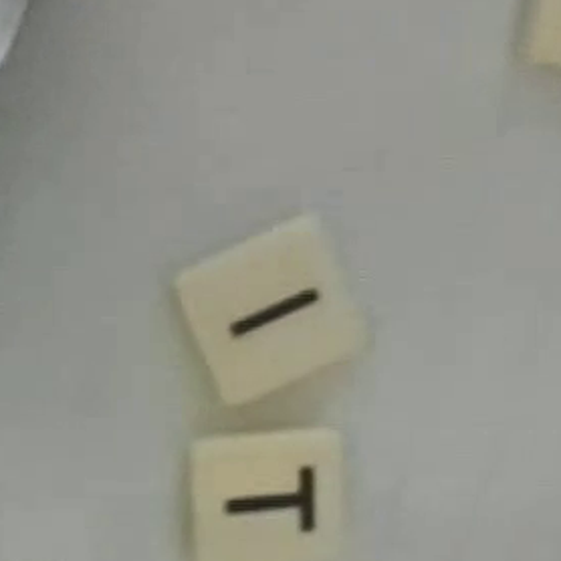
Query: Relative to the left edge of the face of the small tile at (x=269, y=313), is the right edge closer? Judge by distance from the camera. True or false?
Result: False.
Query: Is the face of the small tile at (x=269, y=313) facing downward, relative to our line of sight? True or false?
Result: True.
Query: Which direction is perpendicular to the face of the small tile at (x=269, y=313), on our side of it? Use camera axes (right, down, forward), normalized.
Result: (0.28, 0.19, -0.94)
